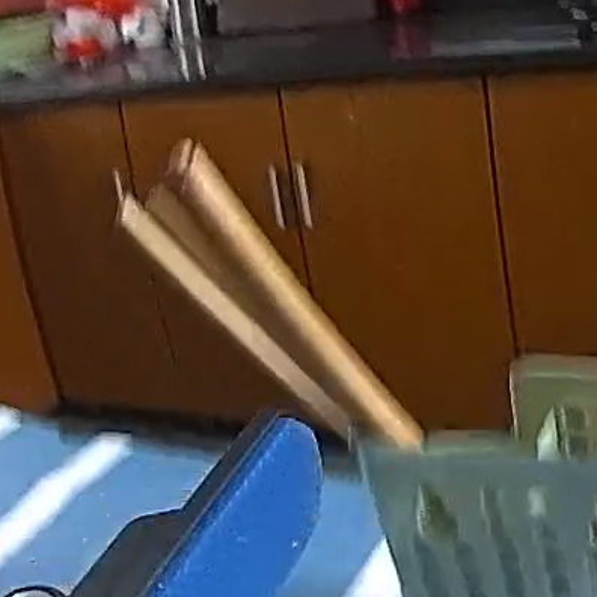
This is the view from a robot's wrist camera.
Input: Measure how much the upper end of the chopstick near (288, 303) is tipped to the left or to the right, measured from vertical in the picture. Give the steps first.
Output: Ends: upper (175, 146); lower (412, 453)
Result: 38° left
